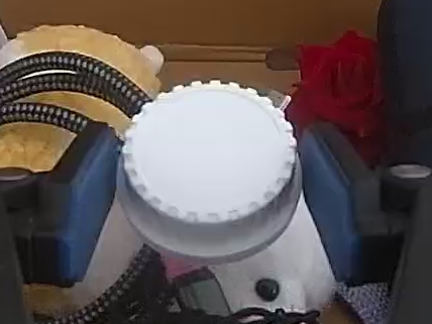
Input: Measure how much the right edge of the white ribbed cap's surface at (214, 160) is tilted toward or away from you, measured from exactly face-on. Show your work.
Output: Normal (right, down, forward): x=-0.04, y=-0.52, z=-0.86
Result: 3° toward me.
